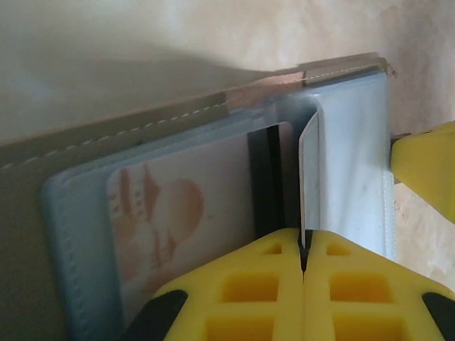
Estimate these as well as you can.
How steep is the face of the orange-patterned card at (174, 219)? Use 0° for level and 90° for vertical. 2 degrees.
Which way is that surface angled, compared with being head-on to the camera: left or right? Right.
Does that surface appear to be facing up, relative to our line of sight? No.
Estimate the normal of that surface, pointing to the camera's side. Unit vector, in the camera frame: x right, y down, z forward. (0.62, 0.19, -0.76)
